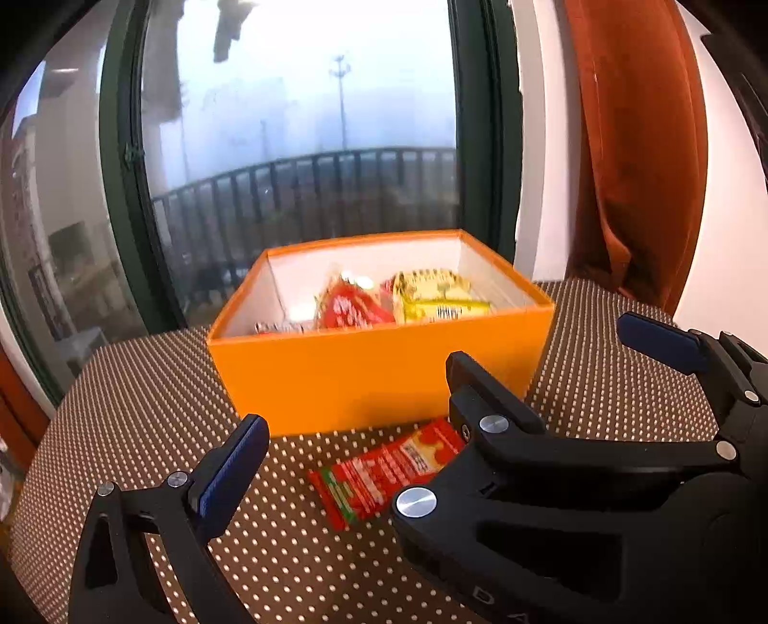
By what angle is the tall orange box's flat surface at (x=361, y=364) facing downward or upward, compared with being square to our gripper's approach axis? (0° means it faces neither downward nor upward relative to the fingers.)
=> 20 degrees down
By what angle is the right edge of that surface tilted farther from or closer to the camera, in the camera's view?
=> 5 degrees farther
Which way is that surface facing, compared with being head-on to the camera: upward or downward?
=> down
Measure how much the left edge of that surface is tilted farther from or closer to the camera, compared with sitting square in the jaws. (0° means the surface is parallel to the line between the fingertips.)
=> 8 degrees closer
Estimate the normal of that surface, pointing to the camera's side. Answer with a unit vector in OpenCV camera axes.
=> x=0.13, y=0.52, z=-0.85
